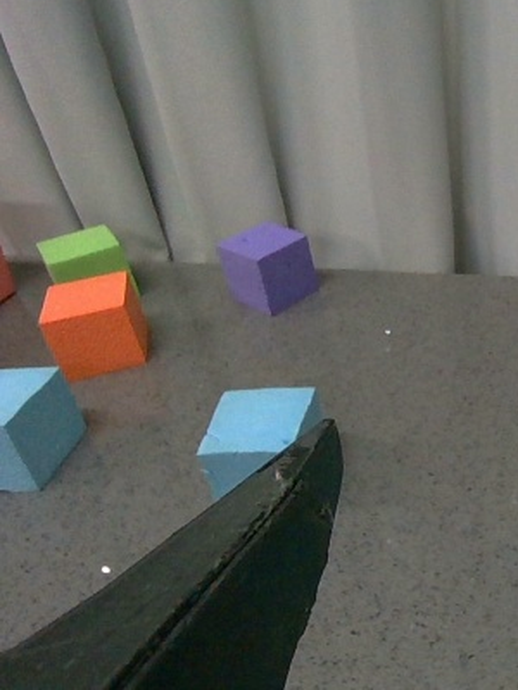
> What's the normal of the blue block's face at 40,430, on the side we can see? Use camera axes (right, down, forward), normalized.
(0.93, -0.03, -0.38)
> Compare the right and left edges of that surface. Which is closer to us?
the left edge
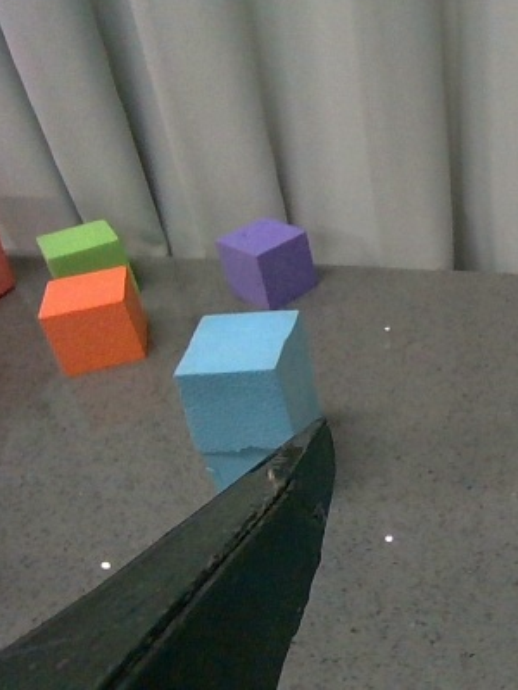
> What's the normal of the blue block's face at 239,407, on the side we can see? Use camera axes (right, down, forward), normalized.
(-0.21, 0.57, -0.80)
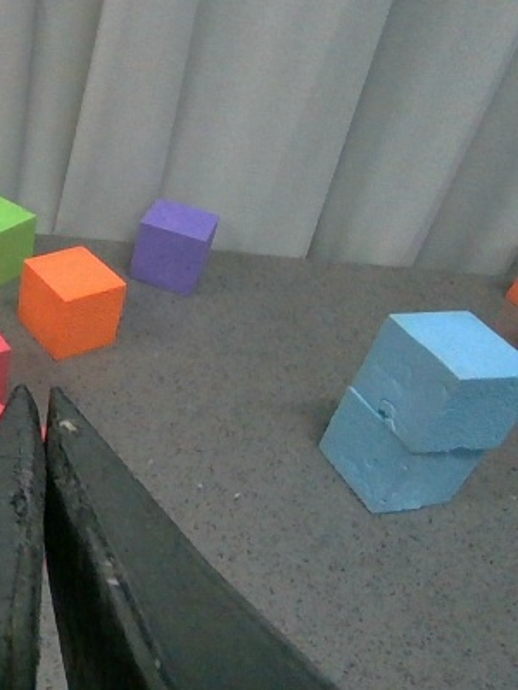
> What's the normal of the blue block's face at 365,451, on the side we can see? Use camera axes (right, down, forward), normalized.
(-0.82, 0.15, -0.56)
